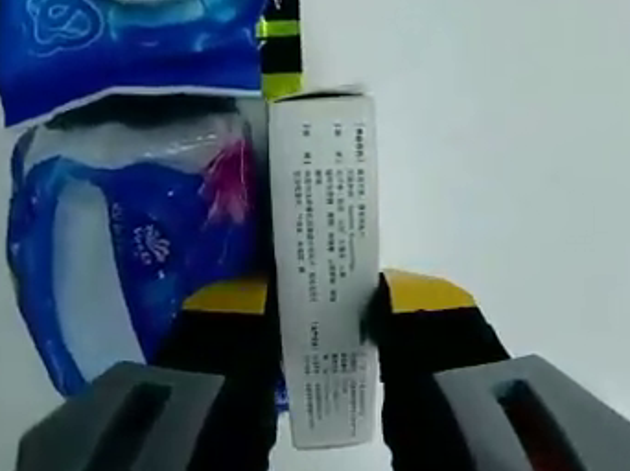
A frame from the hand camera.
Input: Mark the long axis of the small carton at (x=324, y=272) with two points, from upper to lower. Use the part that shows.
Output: (x=321, y=92) and (x=328, y=447)
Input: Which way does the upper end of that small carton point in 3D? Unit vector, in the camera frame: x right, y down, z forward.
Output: [-0.02, -0.99, -0.16]
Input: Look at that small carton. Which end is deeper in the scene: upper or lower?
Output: The lower end
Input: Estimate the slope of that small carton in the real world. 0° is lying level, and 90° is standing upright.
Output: 7°
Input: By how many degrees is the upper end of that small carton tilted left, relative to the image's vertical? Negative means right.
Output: 1
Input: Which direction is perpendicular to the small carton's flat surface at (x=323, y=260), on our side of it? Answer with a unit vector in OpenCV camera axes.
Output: [0.10, 0.14, -0.98]
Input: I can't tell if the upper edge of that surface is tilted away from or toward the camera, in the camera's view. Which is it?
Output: Toward the camera
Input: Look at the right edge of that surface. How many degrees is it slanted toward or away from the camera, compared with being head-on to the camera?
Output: Away from the camera by 7°
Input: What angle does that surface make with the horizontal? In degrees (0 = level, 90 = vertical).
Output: 8°
